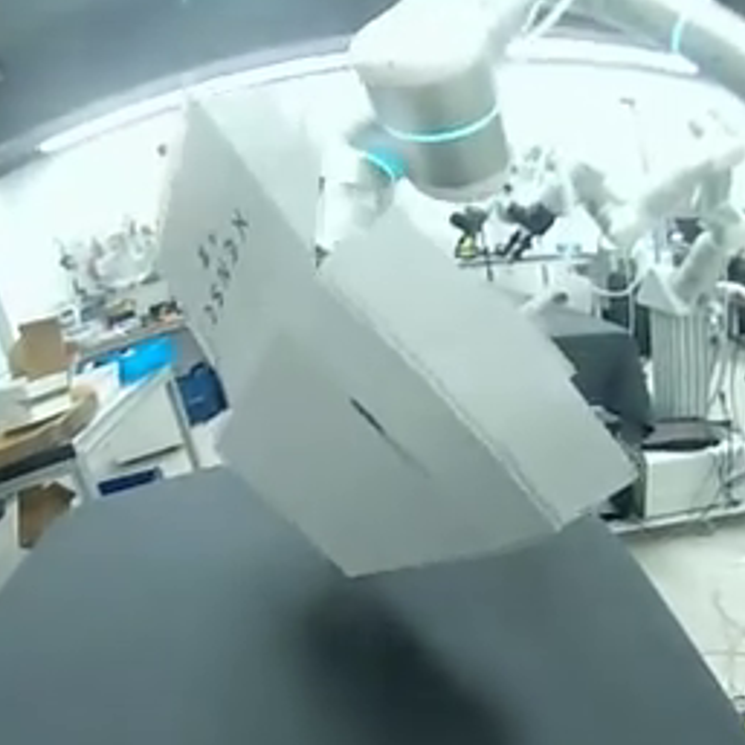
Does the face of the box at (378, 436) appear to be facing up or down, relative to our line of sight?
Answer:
down
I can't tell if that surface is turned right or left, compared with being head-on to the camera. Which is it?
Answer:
left
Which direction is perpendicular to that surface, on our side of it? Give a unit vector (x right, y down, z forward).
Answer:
(-0.61, 0.56, -0.56)
